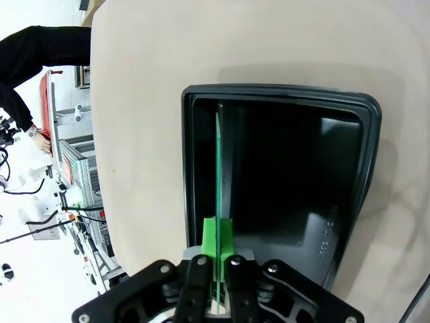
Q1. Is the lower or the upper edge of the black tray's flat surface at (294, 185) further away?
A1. Lower

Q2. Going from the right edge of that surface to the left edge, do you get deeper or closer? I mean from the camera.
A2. Deeper

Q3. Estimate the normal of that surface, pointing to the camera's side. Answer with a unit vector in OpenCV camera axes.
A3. [-0.70, 0.21, -0.68]

